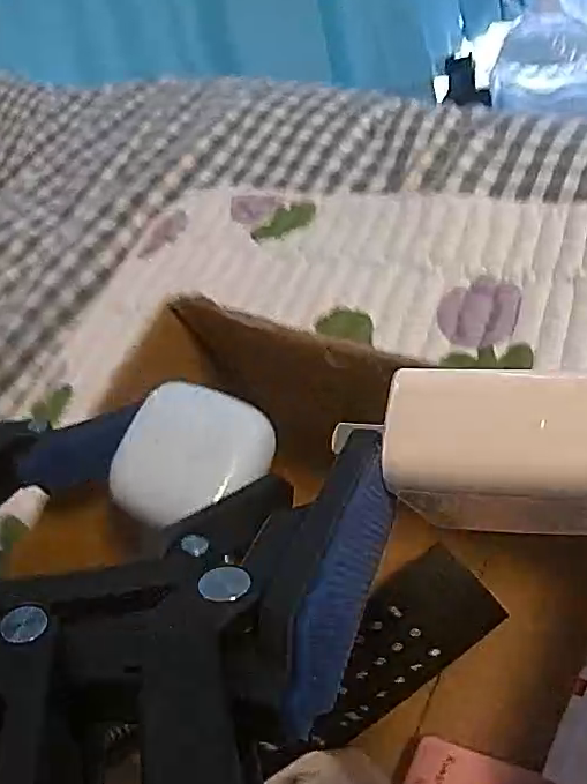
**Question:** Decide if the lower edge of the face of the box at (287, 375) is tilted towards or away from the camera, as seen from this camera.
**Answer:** away

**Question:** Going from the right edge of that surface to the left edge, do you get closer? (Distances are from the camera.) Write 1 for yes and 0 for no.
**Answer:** 0

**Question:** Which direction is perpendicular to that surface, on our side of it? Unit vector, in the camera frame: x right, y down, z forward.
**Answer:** [-0.46, 0.81, -0.38]

